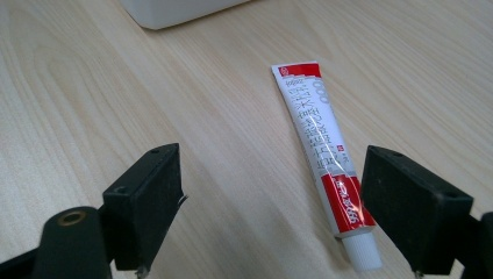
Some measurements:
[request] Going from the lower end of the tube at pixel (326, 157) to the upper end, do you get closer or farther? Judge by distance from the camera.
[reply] Farther
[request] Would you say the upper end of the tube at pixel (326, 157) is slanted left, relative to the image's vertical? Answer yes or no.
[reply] Yes
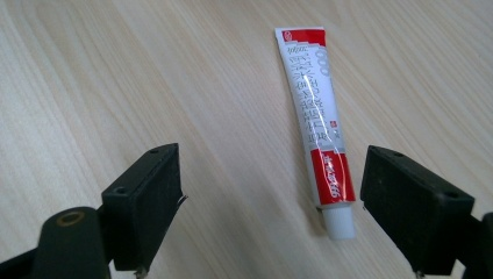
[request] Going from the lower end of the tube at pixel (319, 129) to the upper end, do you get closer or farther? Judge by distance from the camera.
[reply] Farther
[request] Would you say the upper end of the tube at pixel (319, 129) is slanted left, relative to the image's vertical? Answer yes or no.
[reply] Yes
